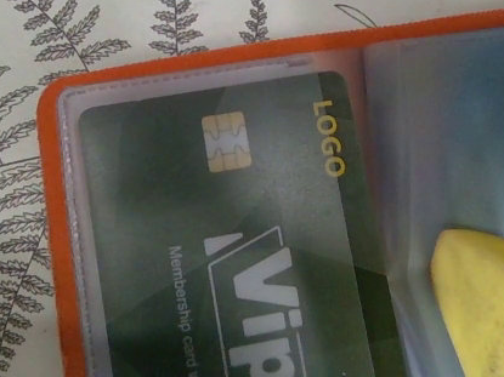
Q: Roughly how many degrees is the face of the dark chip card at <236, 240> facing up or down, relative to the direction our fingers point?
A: Up by 31 degrees
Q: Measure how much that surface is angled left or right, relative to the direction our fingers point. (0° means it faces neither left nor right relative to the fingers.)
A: Left by 1 degree
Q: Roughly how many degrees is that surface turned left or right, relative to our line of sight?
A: Right by 4 degrees
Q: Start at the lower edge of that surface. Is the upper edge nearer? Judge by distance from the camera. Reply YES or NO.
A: YES
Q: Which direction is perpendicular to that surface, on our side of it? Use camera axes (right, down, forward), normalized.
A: x=0.11, y=0.12, z=-0.99
